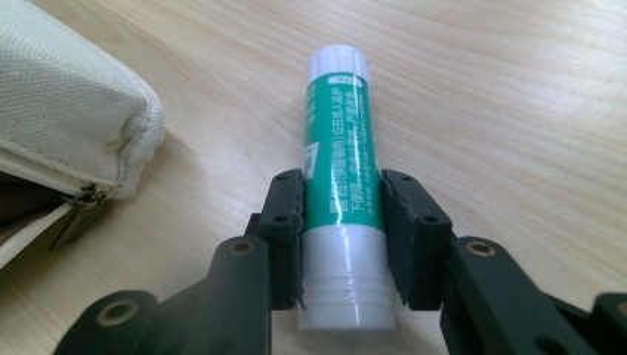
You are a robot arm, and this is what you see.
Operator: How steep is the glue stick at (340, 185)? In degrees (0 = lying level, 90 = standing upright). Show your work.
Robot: Ends: upper (334, 45); lower (347, 329)
Axis, lower to upper (right, down, forward): x=-0.01, y=-0.90, z=0.43
Up: x=-0.03, y=-0.45, z=-0.89
Result: 2°.
